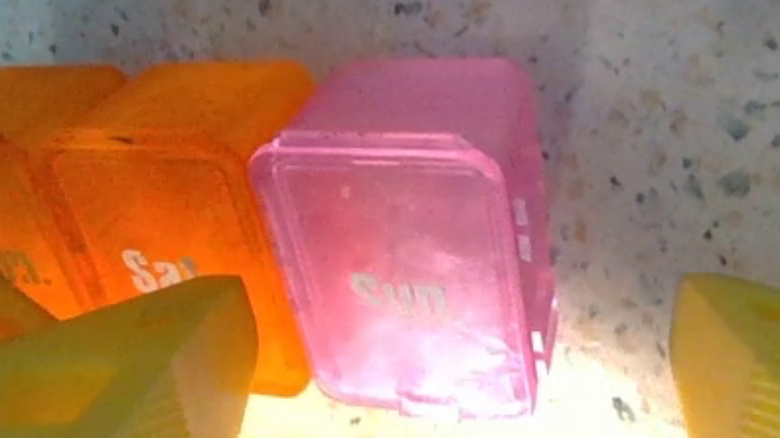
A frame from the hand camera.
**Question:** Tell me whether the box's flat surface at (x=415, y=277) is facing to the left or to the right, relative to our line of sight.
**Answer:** to the left

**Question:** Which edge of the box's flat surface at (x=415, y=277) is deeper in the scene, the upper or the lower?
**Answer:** the lower edge

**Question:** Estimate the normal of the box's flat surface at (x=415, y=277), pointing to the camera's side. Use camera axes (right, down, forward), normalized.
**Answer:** [-0.27, 0.57, -0.78]

